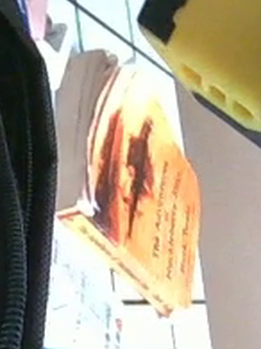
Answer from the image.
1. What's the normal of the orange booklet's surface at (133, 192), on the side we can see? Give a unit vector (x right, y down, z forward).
[0.91, -0.11, -0.40]
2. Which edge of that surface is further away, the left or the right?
the right edge
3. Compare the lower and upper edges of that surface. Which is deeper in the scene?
the upper edge
